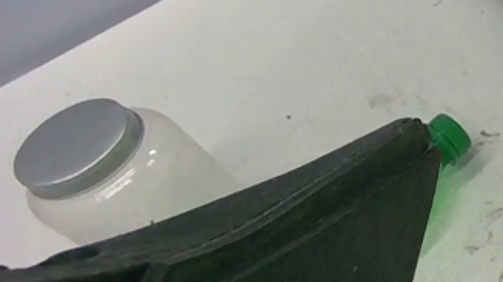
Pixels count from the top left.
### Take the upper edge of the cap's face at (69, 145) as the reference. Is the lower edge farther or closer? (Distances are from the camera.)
Closer

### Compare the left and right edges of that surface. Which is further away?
Left

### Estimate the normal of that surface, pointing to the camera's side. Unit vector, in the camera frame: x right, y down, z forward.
[-0.47, -0.52, -0.71]

